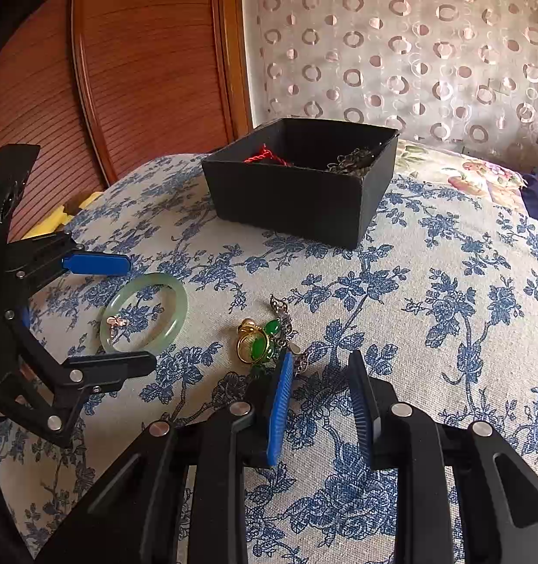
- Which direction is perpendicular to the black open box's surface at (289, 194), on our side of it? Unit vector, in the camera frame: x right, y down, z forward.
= [-0.50, 0.70, -0.52]
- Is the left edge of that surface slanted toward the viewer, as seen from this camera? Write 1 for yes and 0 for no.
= 0
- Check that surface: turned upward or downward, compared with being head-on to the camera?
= Downward
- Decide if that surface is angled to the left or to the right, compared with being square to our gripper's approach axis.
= To the left
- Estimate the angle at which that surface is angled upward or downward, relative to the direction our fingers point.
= Downward by 37 degrees
